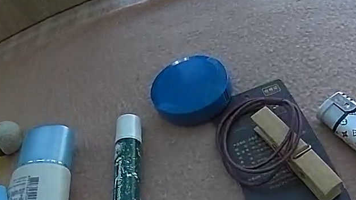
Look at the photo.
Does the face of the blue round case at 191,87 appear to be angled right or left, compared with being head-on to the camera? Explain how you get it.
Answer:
Normal (right, down, forward): x=-0.33, y=-0.60, z=-0.73
Result: Left.
